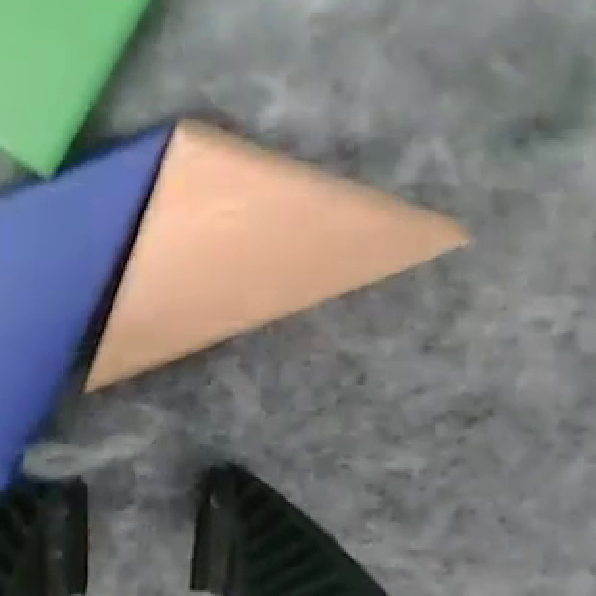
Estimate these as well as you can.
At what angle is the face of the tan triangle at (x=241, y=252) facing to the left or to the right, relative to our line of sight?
9 deg right
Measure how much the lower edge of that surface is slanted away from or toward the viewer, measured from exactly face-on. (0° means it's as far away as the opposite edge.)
18 deg away
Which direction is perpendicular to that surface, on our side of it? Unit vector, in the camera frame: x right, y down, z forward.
[0.20, 0.36, -0.91]
